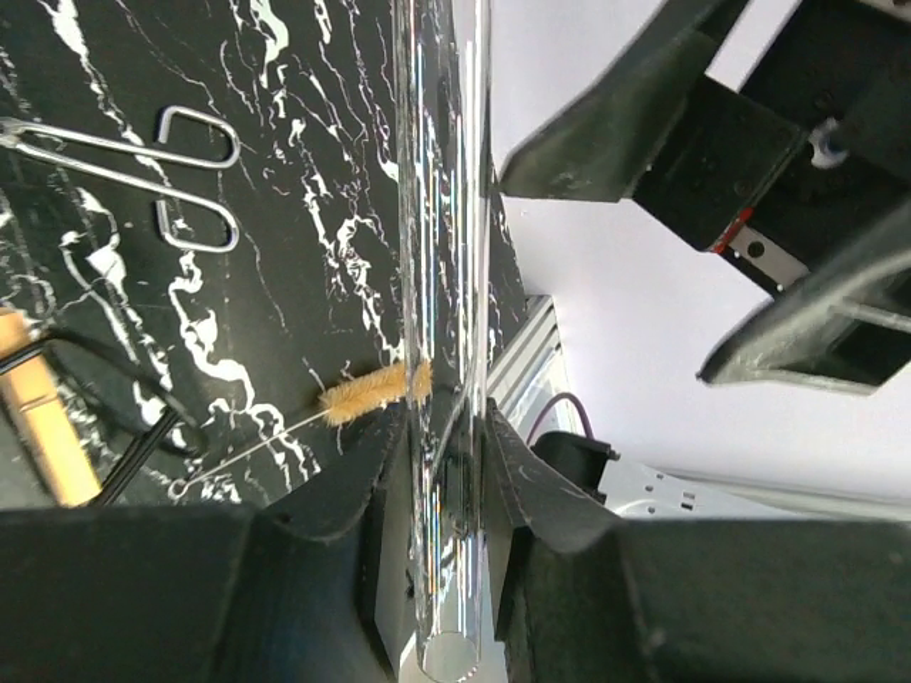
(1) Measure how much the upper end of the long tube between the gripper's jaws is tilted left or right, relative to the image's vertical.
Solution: 1° left
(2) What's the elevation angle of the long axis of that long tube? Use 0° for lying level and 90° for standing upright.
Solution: 5°
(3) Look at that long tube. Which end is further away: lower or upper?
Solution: the lower end
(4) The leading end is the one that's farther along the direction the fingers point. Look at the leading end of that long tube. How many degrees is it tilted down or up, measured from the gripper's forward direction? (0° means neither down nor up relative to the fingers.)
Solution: 54° up
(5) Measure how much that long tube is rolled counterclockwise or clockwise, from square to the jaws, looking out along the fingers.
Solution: 2° counterclockwise
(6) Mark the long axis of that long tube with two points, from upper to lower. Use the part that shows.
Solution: [436, 0] and [454, 682]
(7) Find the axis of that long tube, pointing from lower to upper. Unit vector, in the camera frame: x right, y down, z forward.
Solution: (-0.02, -0.98, -0.22)
